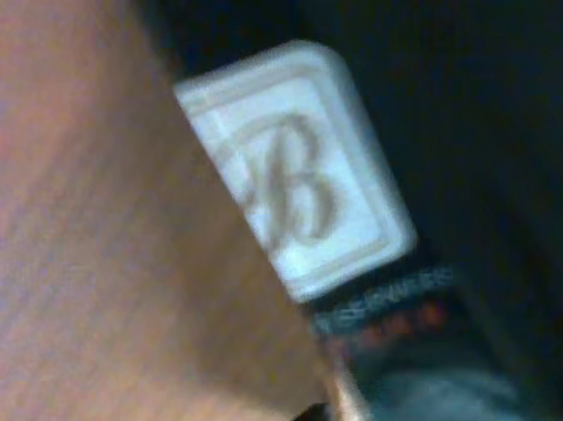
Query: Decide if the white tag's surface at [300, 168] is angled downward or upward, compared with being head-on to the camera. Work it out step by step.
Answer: Normal (right, down, forward): [-0.27, 0.23, -0.94]
Result: down
